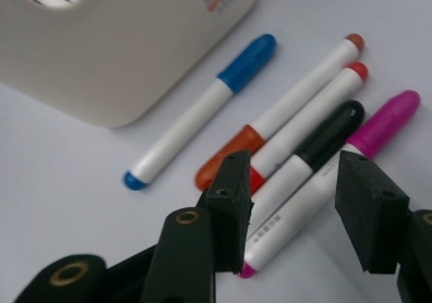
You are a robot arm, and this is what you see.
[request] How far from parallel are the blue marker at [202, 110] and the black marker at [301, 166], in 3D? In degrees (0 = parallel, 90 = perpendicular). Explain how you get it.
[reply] Ends: upper [273, 37]; lower [128, 187]
Axis, lower to upper (right, down, forward): x=0.68, y=-0.73, z=-0.02
Other ends: right [362, 105]; left [242, 225]
Other axis, left to right: x=0.71, y=-0.70, z=-0.05
Result: 3°
